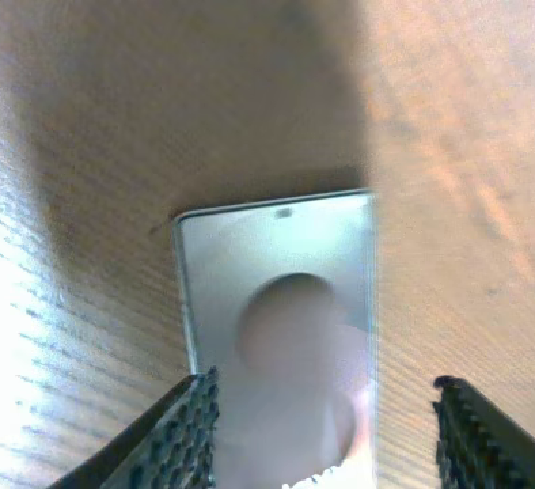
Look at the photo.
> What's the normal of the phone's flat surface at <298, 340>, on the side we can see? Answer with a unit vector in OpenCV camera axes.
[0.37, 0.22, -0.91]
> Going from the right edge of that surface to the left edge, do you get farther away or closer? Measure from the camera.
Closer.
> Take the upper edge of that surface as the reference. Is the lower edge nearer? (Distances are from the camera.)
No.
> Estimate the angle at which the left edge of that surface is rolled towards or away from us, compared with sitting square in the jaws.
Towards by 30 degrees.
